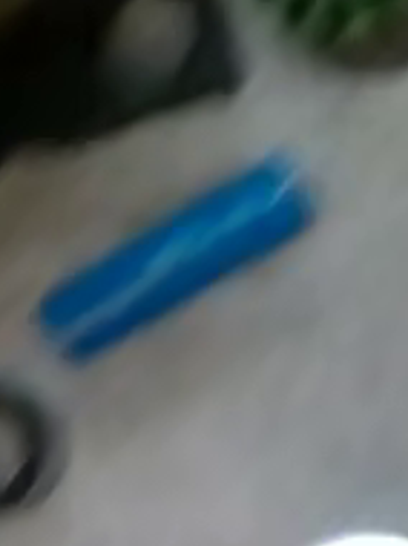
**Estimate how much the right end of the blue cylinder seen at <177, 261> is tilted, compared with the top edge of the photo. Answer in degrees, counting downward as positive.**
-31

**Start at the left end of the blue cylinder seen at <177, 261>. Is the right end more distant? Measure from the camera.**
no

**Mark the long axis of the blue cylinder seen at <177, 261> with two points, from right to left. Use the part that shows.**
<304, 184> and <49, 339>

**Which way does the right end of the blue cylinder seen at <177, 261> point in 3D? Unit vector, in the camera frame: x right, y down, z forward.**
(0.85, -0.51, -0.14)

